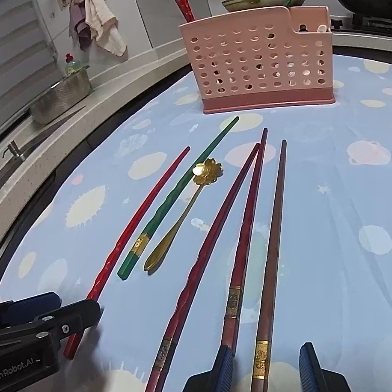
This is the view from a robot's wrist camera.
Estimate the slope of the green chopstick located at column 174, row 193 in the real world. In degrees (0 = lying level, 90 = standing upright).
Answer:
1°
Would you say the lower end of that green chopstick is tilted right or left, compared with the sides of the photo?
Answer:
Left
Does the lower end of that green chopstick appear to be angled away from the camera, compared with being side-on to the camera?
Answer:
No
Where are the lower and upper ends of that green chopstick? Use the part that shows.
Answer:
column 120, row 278 and column 238, row 116
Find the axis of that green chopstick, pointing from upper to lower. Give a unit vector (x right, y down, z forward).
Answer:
[-0.43, 0.65, -0.62]
